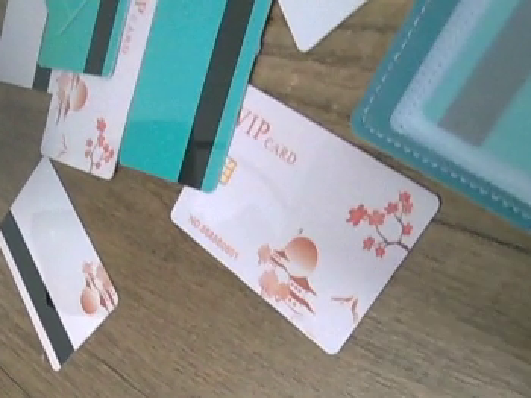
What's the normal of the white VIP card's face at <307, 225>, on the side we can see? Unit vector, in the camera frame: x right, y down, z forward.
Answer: (-0.56, -0.18, -0.81)
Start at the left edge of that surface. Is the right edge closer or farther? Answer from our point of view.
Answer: closer
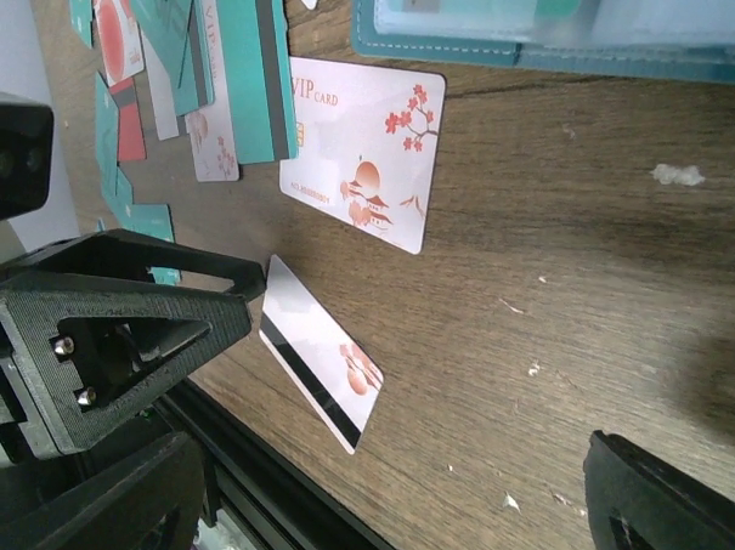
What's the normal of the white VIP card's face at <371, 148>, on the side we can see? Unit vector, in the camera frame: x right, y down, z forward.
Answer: (-0.76, 0.19, -0.62)
